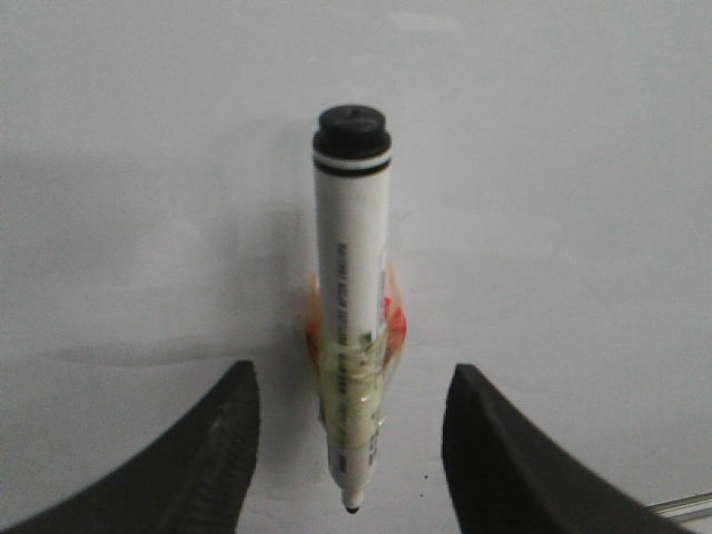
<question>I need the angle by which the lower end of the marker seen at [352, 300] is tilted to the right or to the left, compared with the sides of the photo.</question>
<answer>1 degree to the right</answer>
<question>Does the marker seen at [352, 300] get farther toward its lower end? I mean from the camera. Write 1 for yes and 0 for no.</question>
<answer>1</answer>
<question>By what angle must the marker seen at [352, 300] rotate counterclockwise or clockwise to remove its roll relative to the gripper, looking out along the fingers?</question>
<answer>turn it 3 degrees clockwise</answer>
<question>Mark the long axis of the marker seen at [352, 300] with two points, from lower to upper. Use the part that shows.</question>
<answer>[355, 512] and [349, 105]</answer>
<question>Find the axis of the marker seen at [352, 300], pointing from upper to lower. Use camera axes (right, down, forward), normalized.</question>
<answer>[0.01, 0.80, 0.60]</answer>
